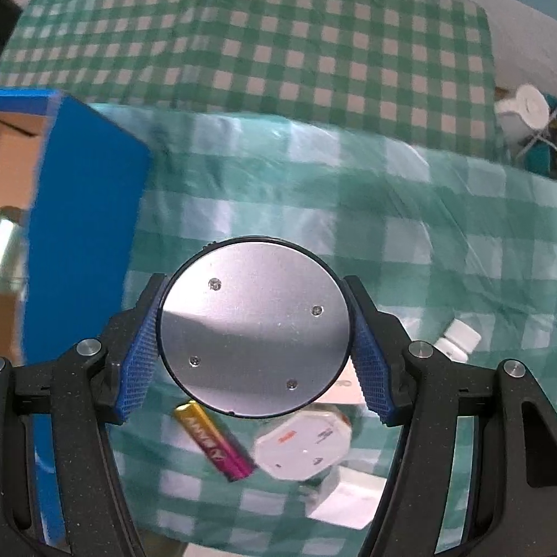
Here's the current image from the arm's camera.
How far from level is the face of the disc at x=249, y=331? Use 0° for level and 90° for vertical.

6 deg.

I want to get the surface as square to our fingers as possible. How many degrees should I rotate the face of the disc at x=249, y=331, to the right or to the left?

Turn it to the right by 2 deg.

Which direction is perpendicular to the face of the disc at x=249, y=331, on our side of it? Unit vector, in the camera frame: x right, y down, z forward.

x=0.05, y=0.06, z=-1.00

